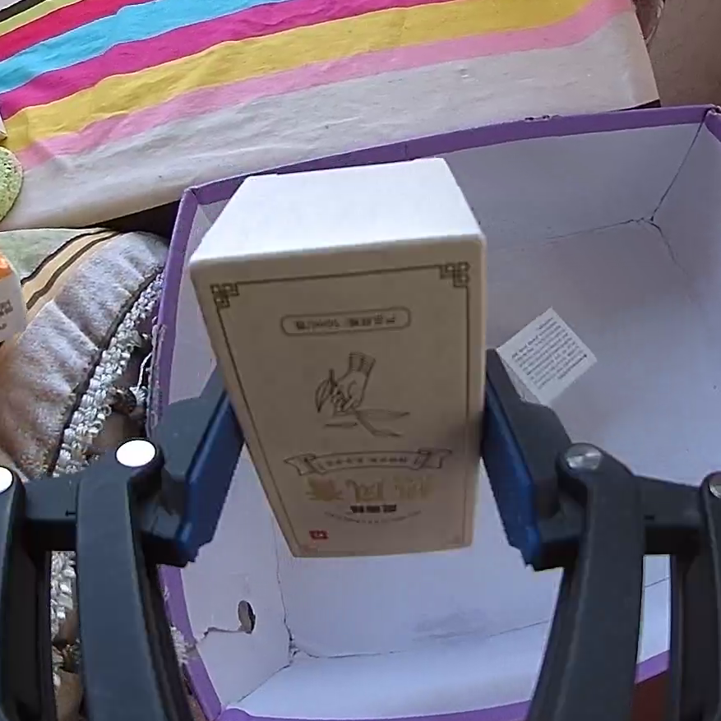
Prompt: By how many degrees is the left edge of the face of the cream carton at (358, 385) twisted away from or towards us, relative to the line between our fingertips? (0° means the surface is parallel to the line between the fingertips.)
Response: 0 deg

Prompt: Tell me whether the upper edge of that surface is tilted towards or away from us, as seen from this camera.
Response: towards

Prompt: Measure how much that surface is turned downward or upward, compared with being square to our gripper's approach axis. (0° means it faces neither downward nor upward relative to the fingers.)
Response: 5 deg down

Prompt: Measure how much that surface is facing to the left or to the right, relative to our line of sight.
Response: 1 deg left

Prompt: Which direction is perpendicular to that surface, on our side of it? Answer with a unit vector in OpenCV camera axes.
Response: [-0.01, 0.58, -0.81]

